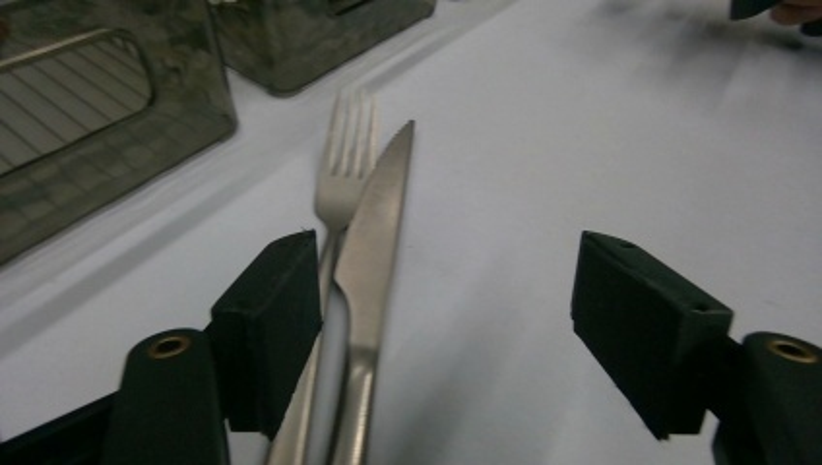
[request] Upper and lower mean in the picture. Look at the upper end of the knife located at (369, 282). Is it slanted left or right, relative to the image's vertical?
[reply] right
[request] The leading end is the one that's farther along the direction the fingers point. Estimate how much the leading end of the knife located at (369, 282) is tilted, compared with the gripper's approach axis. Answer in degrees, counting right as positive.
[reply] 5
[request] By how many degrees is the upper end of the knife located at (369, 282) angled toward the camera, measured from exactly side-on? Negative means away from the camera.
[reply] -34
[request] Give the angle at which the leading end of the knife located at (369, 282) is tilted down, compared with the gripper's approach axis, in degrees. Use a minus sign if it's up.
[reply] -36
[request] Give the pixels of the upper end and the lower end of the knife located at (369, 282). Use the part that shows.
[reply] (392, 118) and (343, 464)
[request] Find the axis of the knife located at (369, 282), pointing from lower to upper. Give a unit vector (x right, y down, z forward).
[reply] x=0.07, y=-0.80, z=0.59
